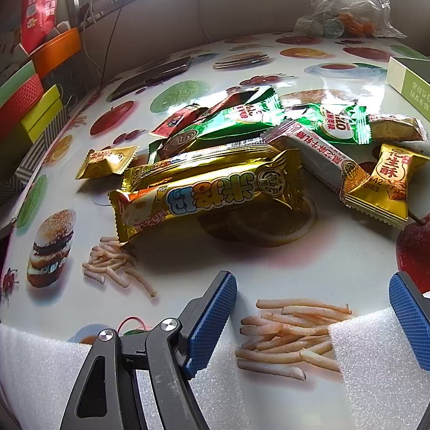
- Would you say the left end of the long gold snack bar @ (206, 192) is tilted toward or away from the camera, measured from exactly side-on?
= Away.
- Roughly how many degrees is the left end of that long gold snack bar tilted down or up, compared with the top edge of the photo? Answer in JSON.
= {"direction": "down", "degrees": 13}
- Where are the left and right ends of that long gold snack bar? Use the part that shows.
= (113, 217) and (302, 172)
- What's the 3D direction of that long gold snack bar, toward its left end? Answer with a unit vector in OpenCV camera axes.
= (-0.96, 0.20, 0.21)
